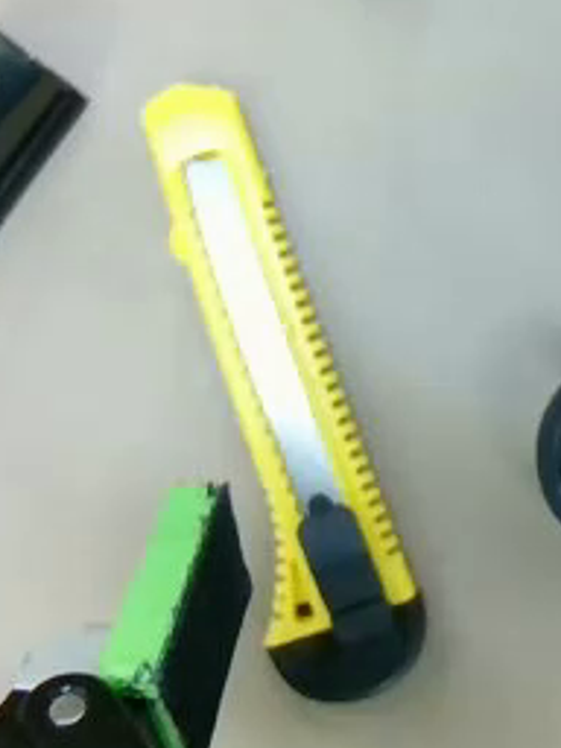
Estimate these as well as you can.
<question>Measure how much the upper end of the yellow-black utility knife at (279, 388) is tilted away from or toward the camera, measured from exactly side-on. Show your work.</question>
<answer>Ends: upper (188, 82); lower (383, 689)
Axis, lower to upper (right, down, forward): x=-0.30, y=-0.95, z=0.03
Result: Away by 1 degree.</answer>
